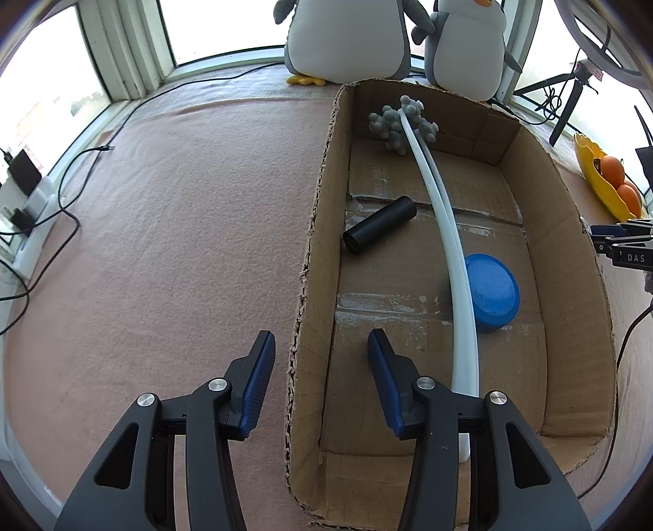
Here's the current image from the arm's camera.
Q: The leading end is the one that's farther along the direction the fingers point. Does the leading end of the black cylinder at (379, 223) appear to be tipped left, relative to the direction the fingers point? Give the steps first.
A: Ends: right (413, 201); left (346, 246)
Axis, left to right (right, down, forward): [0.79, -0.55, 0.28]
Fingers: [-0.03, -0.24, 0.97]
Result: No.
